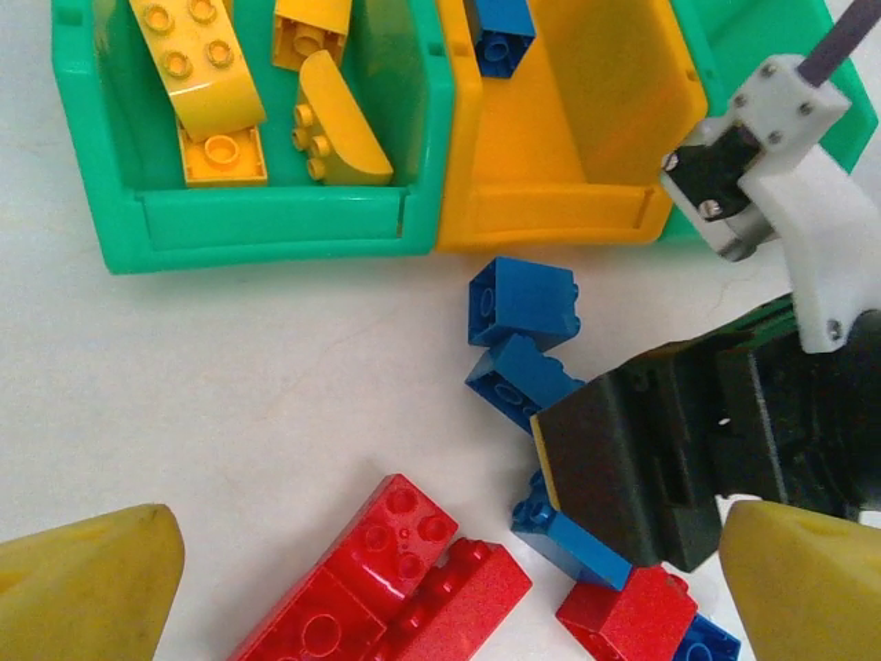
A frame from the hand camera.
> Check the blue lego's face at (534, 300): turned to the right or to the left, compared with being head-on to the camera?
Right
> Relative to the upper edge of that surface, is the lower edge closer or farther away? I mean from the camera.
Closer
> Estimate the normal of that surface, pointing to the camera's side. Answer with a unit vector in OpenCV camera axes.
(0.32, -0.29, -0.90)
